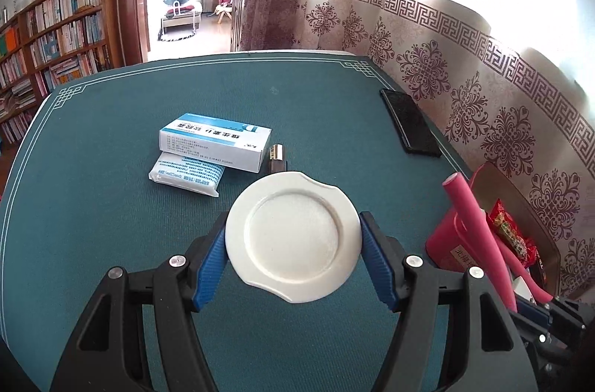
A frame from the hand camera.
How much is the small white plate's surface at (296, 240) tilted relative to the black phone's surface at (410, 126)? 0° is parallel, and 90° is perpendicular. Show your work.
Normal (right, down, forward): (0.07, -0.32, -0.94)
Other normal: (0.16, -0.50, -0.85)
Result: 13 degrees
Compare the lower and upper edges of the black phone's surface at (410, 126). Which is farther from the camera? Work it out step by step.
Normal (right, down, forward): (0.16, -0.50, -0.85)
Result: upper
